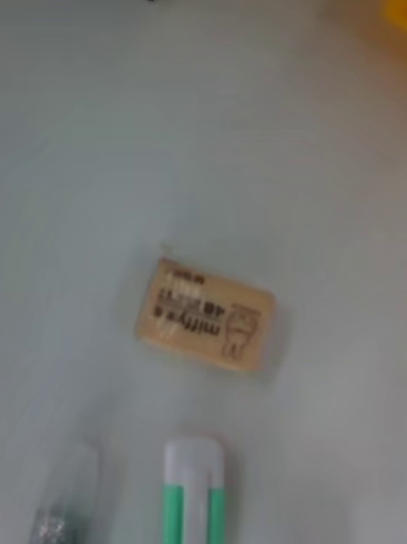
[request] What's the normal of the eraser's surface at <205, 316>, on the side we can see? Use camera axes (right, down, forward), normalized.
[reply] x=0.13, y=-0.07, z=-0.99
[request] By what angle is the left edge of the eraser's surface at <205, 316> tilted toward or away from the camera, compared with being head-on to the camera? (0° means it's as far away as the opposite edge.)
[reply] Toward the camera by 8 deg.
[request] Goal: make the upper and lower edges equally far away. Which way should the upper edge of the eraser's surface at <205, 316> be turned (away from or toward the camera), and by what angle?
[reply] Turn it toward the camera by 1 deg.
